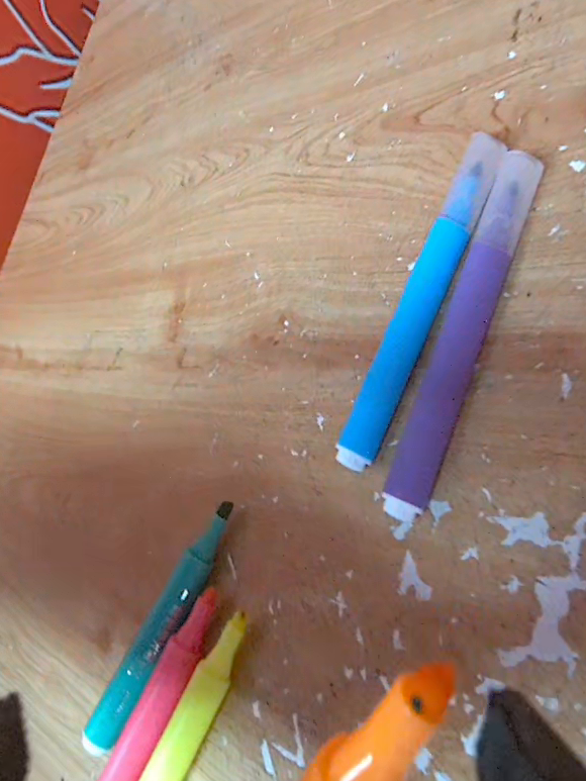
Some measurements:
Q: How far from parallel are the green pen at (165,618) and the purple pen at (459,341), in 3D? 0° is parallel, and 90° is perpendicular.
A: 11°
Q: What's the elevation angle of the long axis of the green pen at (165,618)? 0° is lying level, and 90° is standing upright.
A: 4°
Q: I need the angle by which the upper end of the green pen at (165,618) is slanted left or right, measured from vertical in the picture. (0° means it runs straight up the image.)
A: 30° right
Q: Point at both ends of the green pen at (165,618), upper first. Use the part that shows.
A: (231,503) and (89,751)
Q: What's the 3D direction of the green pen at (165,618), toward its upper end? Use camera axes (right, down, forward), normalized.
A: [0.52, -0.85, -0.01]
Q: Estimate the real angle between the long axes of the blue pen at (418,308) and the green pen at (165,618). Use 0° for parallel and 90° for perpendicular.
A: 7°
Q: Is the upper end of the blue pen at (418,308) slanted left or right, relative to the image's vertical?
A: right
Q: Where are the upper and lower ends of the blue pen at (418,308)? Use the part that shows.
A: (491,137) and (349,468)
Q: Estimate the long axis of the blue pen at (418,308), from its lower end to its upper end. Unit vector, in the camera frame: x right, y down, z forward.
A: [0.43, -0.90, 0.04]
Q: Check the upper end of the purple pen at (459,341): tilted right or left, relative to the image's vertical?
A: right
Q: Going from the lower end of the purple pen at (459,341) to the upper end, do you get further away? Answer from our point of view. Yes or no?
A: yes
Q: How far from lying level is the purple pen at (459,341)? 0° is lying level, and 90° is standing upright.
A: 1°
